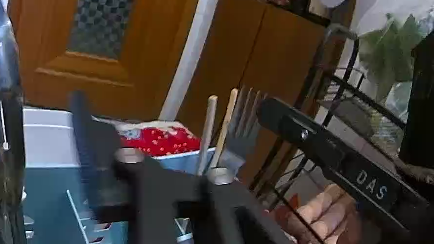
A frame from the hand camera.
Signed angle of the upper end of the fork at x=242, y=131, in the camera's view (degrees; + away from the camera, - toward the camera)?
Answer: -6
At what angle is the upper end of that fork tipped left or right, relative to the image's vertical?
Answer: Right by 14°.
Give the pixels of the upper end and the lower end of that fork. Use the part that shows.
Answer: x=250, y=88 and x=230, y=173
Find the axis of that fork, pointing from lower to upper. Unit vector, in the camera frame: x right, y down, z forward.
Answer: (0.20, -0.98, -0.10)
